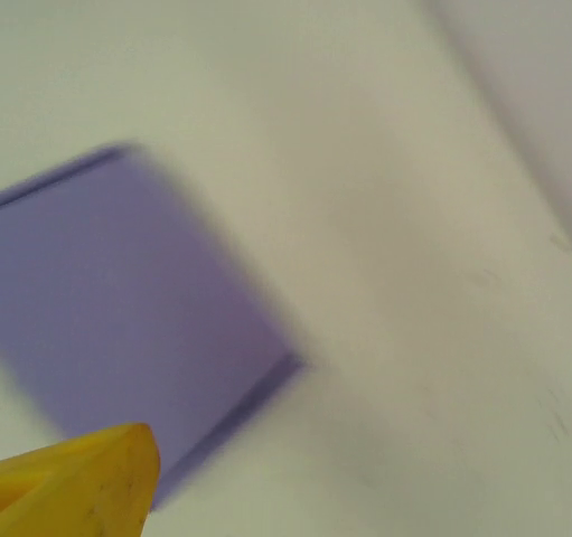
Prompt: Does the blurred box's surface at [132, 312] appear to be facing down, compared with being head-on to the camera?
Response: No.

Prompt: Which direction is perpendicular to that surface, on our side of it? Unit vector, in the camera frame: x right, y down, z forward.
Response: [0.38, -0.28, -0.88]

